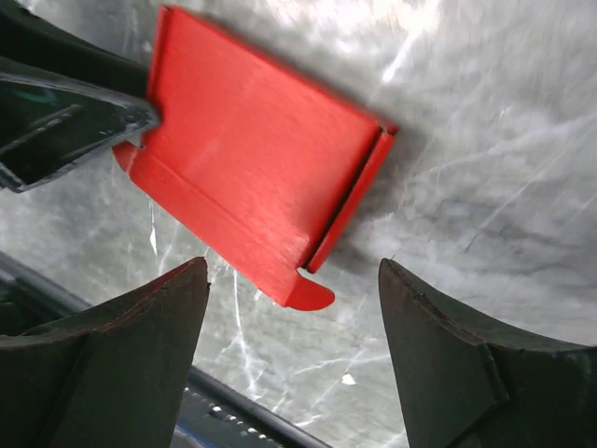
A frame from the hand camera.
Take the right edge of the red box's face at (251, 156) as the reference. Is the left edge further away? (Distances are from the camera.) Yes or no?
Yes
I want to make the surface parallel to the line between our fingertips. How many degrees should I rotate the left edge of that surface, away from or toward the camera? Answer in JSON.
{"turn": "toward", "degrees": 27}
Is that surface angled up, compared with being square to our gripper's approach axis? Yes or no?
Yes
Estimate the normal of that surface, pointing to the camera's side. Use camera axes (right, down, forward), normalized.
x=-0.48, y=0.26, z=-0.84
